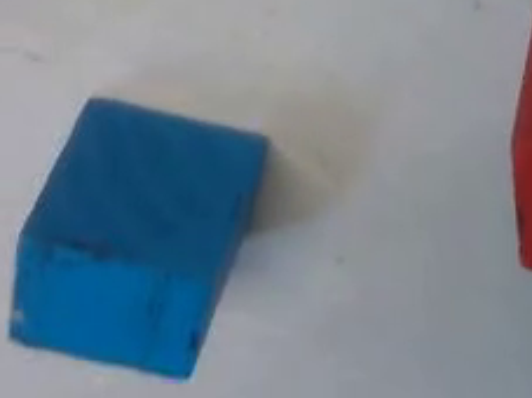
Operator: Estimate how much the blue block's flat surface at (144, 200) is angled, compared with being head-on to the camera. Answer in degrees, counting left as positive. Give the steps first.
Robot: Normal (right, down, forward): [0.11, -0.56, -0.82]
Result: -4
